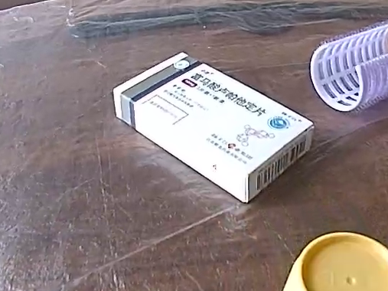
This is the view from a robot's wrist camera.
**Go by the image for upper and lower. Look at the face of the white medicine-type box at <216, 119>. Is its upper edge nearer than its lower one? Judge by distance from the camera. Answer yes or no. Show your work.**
Normal (right, down, forward): x=-0.03, y=-0.75, z=-0.67
Result: No

